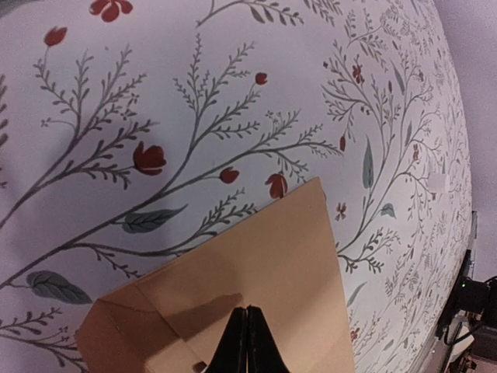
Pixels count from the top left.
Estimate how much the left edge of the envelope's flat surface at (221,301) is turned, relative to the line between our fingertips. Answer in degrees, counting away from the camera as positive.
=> -34
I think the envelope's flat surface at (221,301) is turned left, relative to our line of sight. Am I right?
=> no
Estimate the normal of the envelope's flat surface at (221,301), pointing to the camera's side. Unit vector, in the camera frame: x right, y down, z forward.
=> x=0.56, y=0.04, z=-0.83
